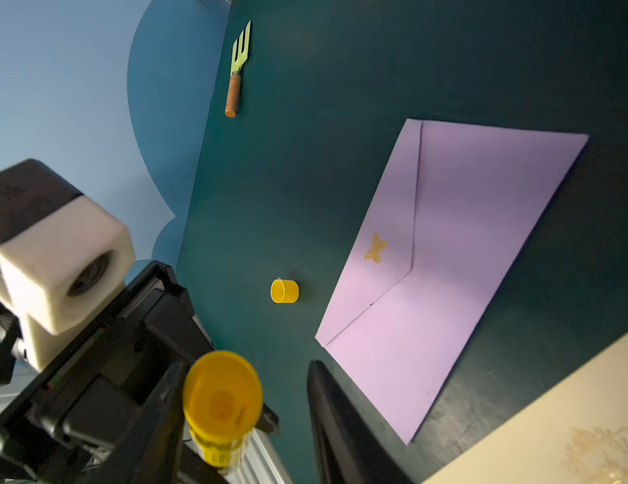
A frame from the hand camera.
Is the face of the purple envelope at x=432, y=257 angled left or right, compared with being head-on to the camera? left
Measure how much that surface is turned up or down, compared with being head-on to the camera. up by 5 degrees
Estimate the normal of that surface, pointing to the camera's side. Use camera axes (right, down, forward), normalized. (-0.68, -0.12, -0.72)
